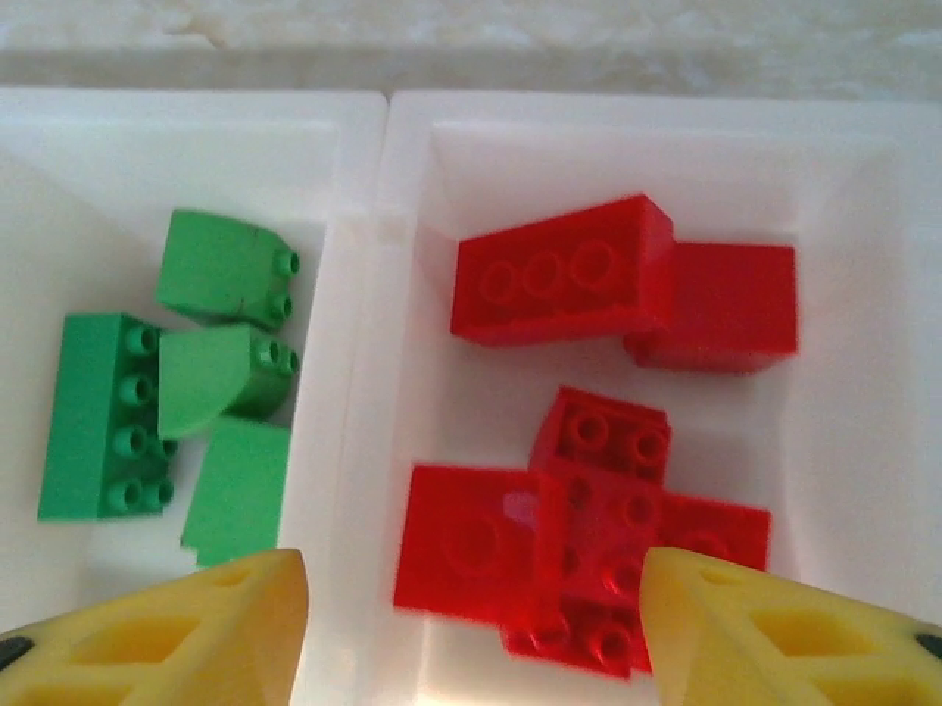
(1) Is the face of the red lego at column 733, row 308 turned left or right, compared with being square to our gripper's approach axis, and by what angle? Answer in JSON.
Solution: {"direction": "left", "degrees": 6}
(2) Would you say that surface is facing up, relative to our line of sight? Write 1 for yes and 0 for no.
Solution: 1
